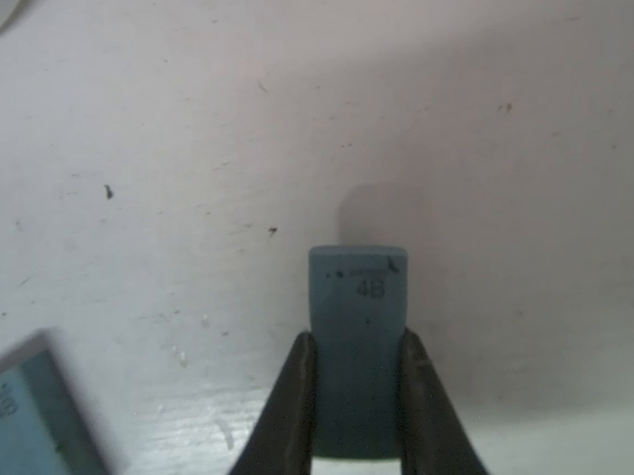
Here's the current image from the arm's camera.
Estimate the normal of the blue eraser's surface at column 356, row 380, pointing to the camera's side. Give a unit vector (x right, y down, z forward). [-0.15, 0.07, -0.99]
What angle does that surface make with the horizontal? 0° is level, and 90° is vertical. 8°
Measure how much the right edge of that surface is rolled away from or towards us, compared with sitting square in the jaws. 3° towards us
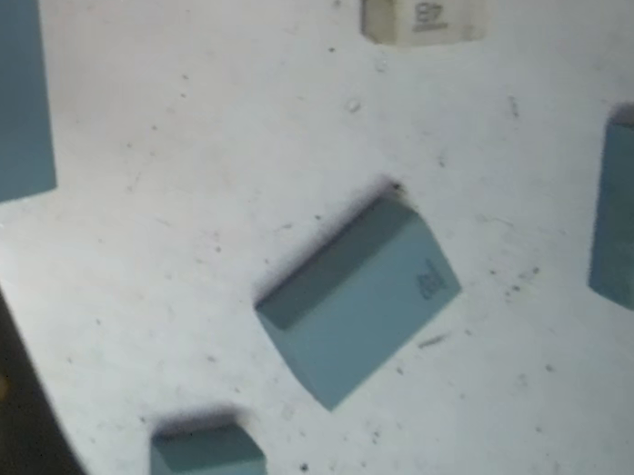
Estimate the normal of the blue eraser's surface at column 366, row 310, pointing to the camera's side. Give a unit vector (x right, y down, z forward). [0.64, 0.41, -0.65]
